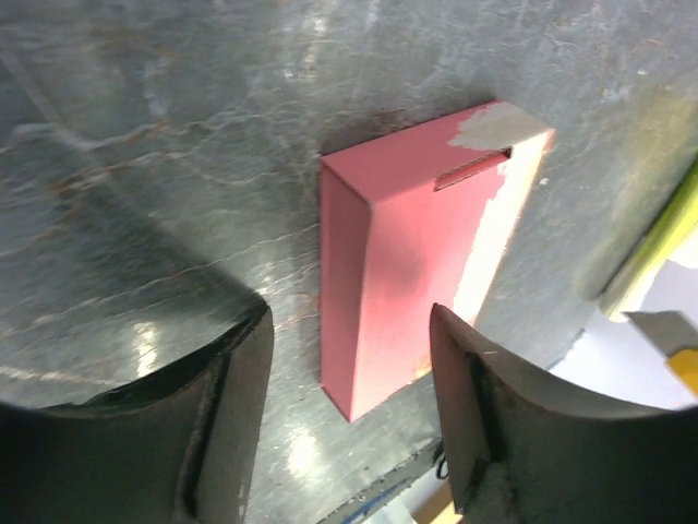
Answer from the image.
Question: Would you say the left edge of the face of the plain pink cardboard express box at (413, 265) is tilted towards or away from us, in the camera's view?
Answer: towards

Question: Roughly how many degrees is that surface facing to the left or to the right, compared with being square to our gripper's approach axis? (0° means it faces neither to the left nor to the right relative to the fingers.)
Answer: right by 36 deg

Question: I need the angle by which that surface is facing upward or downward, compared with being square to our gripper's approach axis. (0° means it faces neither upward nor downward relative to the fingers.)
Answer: up by 3 deg

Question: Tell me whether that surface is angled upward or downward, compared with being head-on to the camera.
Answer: down

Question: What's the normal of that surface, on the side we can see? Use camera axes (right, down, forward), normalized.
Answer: (0.58, 0.59, -0.56)

